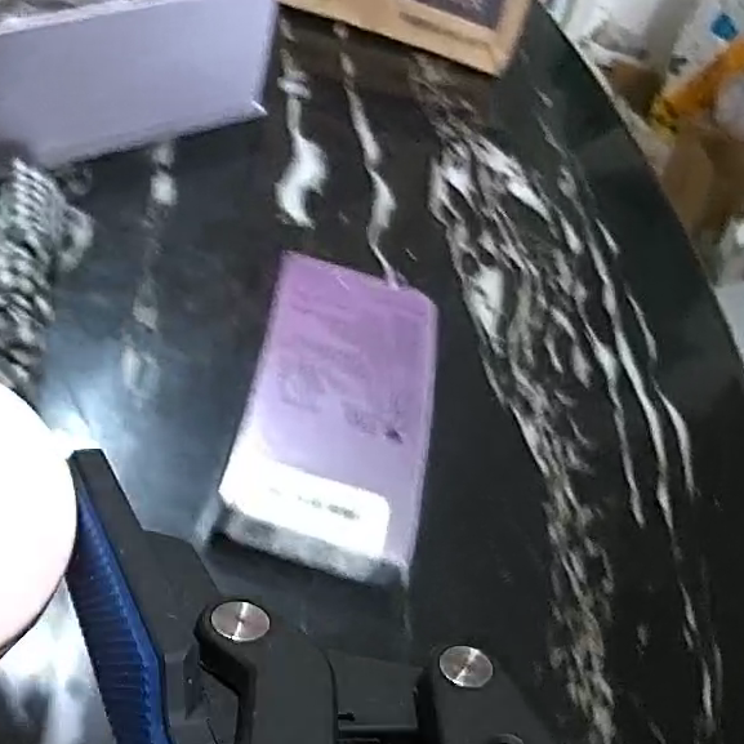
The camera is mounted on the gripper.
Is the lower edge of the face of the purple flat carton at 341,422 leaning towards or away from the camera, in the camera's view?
towards
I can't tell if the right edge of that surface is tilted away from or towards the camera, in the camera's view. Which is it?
away
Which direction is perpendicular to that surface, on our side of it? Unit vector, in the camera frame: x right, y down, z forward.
[0.35, -0.60, -0.72]
